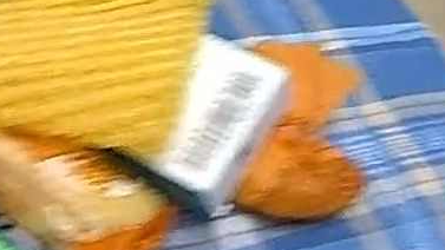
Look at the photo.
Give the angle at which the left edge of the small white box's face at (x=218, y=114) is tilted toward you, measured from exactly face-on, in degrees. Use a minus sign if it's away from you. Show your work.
Normal (right, down, forward): [-0.05, -0.43, -0.90]
Result: -3
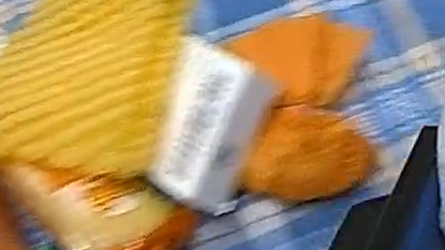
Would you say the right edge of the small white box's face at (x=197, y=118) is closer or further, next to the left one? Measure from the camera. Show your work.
Normal (right, down, forward): [-0.53, -0.24, -0.81]
Result: Closer
